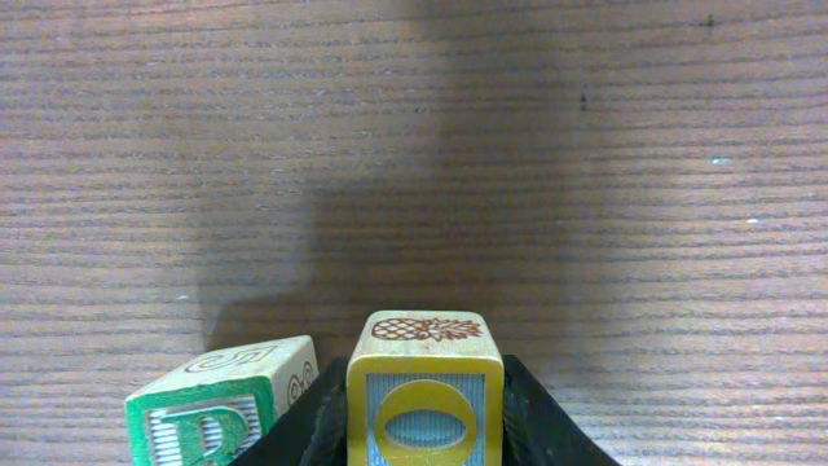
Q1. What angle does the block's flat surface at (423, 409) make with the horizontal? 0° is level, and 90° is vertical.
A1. 5 degrees

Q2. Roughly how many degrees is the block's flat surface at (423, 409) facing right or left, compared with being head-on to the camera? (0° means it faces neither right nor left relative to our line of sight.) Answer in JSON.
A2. {"direction": "none", "degrees": 0}

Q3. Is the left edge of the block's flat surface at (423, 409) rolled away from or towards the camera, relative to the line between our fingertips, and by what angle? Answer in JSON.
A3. {"direction": "away", "degrees": 1}

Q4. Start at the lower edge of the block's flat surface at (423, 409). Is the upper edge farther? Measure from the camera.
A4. no

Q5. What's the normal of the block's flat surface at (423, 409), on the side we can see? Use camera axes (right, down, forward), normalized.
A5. (-0.03, 0.11, -0.99)

